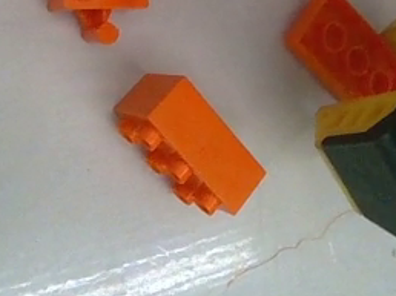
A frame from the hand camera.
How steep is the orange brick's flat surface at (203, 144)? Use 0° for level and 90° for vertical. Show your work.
Normal (right, down, forward): x=0.46, y=0.14, z=-0.88
Up: x=0.48, y=0.13, z=-0.87
Result: 1 deg.
